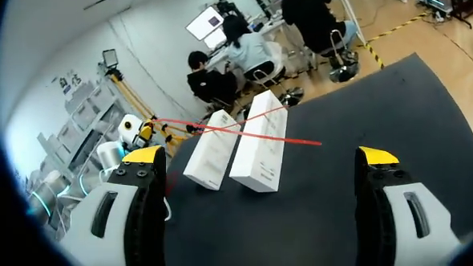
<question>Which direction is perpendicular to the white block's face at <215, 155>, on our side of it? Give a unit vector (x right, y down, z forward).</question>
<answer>x=0.71, y=-0.18, z=-0.69</answer>
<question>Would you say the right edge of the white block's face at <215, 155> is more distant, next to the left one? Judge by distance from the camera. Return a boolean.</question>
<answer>true</answer>
